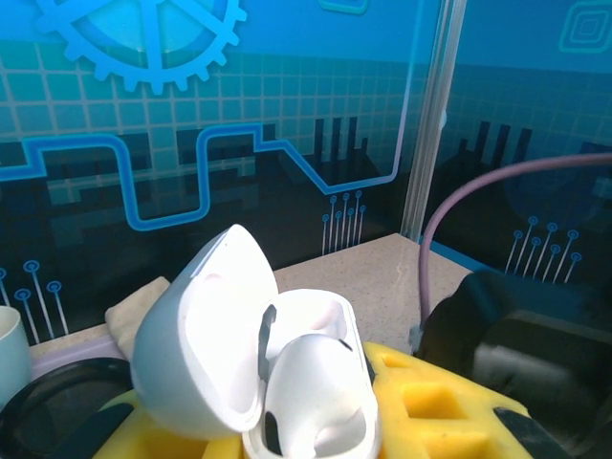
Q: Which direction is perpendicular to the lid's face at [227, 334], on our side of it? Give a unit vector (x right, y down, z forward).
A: (0.87, -0.47, -0.12)
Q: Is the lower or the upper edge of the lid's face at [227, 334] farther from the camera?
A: Upper
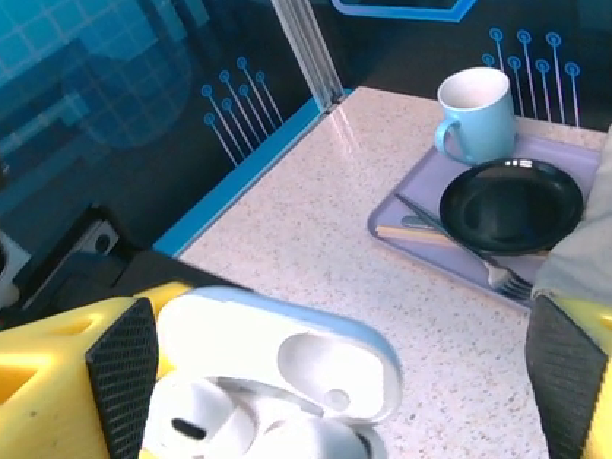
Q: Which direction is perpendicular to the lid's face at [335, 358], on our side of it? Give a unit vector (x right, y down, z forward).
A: (-0.35, 0.32, -0.88)
